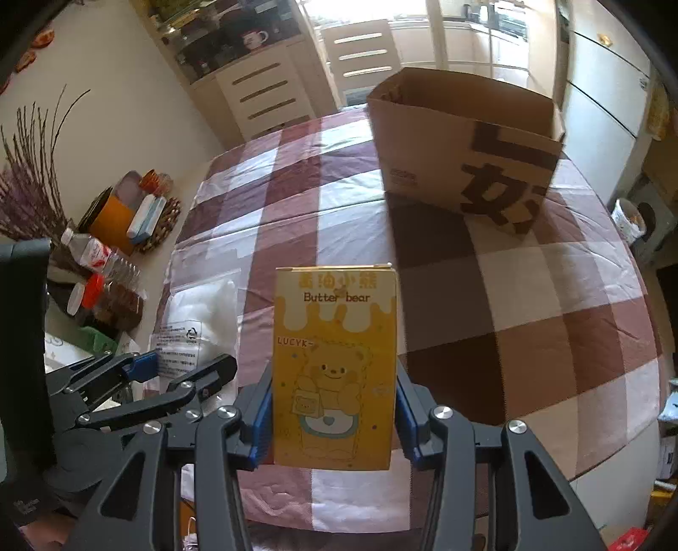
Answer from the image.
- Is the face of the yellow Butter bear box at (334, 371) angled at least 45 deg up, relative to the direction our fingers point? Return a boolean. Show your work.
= Normal (right, down, forward): x=-0.10, y=-0.18, z=-0.98
Fingers: x=-0.02, y=-0.19, z=0.98
Result: false
